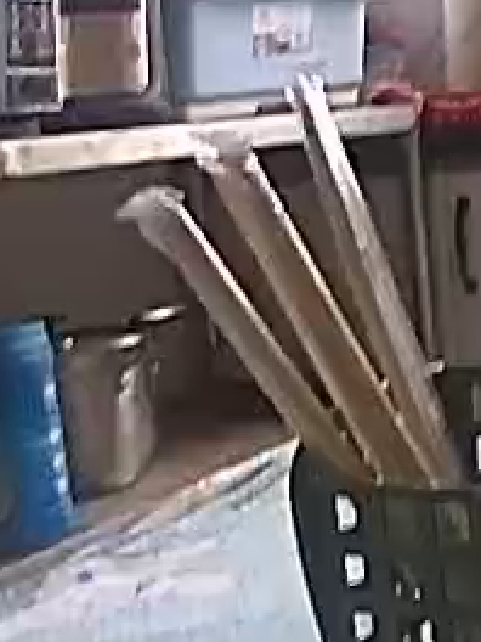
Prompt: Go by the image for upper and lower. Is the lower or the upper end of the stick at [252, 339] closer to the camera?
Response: the upper end

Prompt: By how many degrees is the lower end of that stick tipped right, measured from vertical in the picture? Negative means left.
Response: 37

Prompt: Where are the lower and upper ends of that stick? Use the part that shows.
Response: [368, 489] and [141, 187]

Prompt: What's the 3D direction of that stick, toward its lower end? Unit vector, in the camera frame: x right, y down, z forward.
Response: [0.58, 0.74, 0.34]

